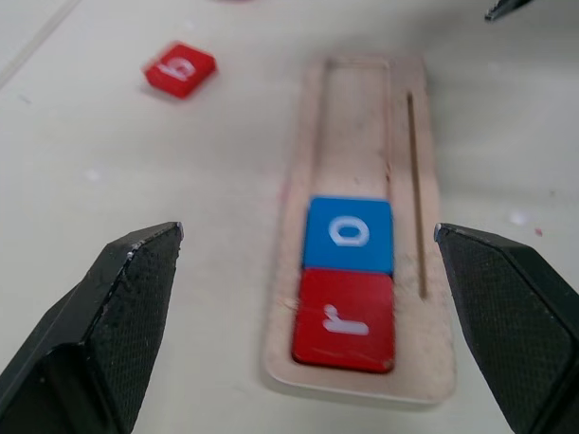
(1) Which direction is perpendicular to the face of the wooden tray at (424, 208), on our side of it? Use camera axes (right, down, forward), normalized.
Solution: [-0.03, -0.52, -0.85]
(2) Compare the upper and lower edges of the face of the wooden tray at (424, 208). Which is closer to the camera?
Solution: Lower.
